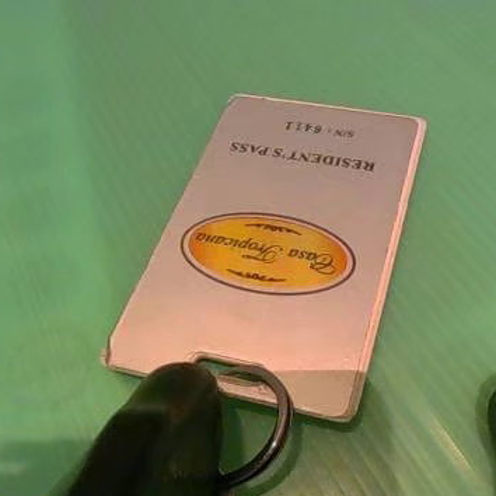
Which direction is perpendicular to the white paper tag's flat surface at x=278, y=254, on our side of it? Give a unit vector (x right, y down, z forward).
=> x=-0.18, y=-0.61, z=-0.77
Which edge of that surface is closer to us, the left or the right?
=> right
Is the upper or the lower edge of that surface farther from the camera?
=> upper
